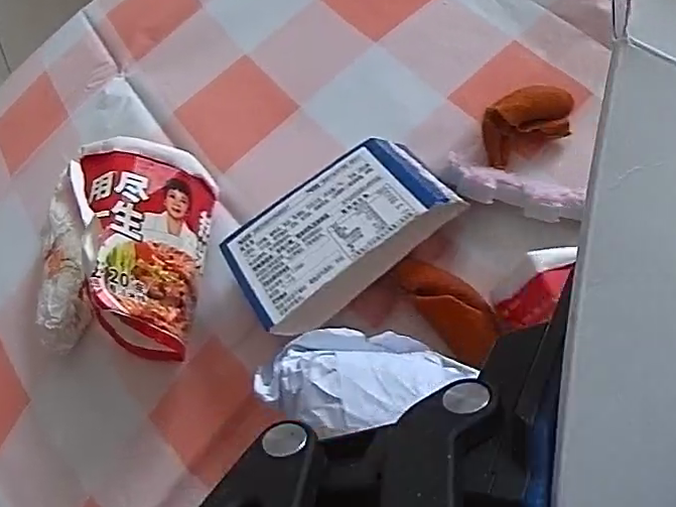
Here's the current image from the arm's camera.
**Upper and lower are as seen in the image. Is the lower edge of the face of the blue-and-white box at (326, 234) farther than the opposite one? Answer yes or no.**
No

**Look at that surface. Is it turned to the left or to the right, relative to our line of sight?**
To the left

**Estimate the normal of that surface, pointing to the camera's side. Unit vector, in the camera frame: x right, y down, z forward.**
[-0.34, -0.58, -0.74]

